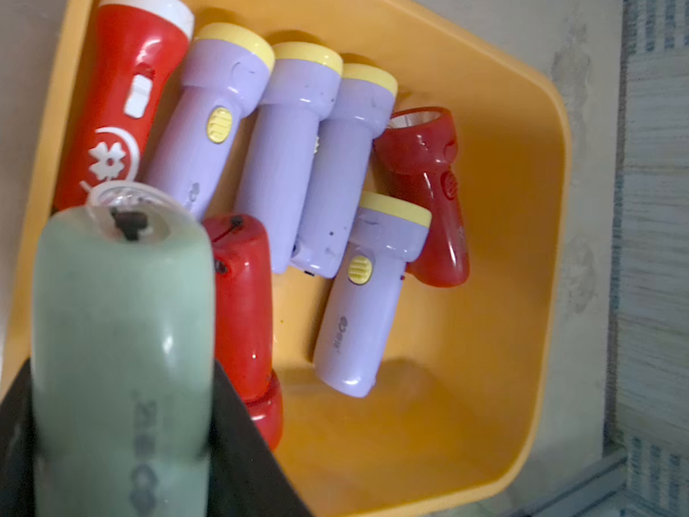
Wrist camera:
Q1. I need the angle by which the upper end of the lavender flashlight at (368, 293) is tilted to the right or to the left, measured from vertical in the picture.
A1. 17° right

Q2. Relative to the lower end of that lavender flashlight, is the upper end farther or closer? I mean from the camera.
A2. Closer

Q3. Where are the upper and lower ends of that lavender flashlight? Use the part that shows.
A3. (397, 198) and (338, 391)

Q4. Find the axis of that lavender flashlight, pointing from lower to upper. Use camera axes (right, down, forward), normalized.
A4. x=0.31, y=-0.94, z=-0.14

